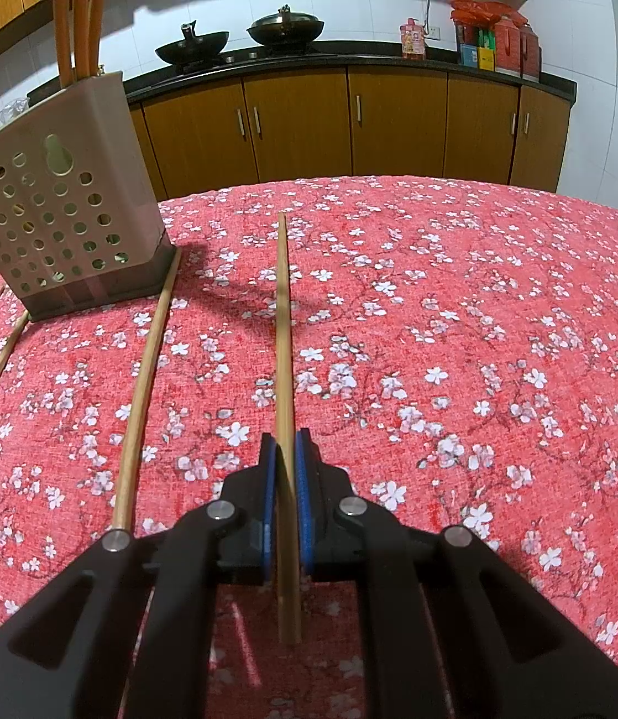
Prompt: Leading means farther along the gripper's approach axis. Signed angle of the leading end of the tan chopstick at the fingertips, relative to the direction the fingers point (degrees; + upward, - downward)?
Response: 35

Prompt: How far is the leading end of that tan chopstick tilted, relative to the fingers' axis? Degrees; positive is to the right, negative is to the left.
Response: -1

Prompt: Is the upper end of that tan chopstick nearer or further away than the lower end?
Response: Further away.

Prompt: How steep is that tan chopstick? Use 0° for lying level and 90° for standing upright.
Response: 1 deg.

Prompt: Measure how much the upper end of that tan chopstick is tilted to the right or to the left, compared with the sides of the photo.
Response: 1 deg to the left.

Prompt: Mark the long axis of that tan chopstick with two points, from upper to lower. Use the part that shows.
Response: <281, 212> and <289, 644>

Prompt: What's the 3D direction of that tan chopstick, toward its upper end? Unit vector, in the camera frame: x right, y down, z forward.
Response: x=-0.06, y=-0.76, z=0.65

